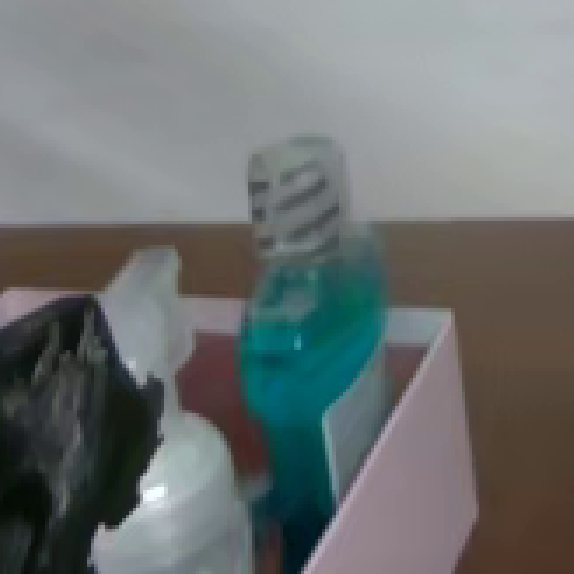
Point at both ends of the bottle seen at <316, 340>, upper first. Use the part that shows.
<311, 137> and <321, 564>
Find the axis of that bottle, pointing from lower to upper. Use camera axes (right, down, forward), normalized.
(-0.06, -0.96, -0.29)
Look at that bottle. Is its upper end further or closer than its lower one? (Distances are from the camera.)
Closer
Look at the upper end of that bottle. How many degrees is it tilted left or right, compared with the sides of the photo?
1 degree left
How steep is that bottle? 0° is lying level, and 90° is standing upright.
76 degrees
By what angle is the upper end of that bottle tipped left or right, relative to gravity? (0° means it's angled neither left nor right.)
7 degrees right
